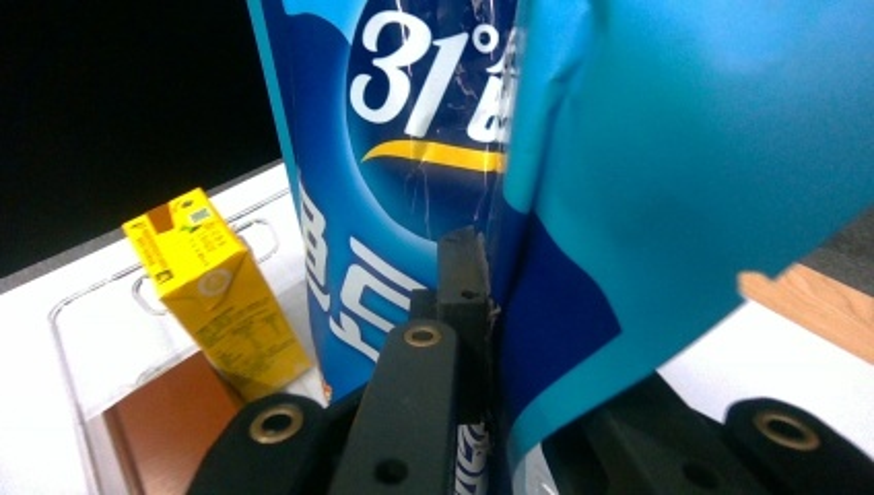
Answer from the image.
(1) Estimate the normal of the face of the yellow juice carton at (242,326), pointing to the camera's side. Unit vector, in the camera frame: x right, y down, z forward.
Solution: x=0.66, y=0.50, z=-0.56
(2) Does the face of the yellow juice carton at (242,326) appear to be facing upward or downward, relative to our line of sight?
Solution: downward
